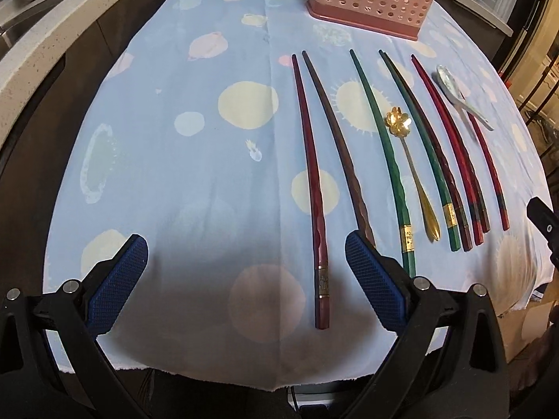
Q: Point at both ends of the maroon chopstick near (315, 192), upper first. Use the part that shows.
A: (293, 54) and (322, 329)
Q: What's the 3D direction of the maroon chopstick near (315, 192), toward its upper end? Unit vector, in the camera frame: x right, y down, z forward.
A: (-0.04, -0.95, 0.30)
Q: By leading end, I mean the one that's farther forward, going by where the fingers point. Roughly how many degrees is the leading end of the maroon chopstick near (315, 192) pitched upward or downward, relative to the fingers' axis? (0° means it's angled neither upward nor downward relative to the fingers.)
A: upward by 46°
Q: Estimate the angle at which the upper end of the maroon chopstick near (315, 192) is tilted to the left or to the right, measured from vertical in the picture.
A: to the left by 6°
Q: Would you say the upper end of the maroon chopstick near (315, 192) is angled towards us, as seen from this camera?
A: no
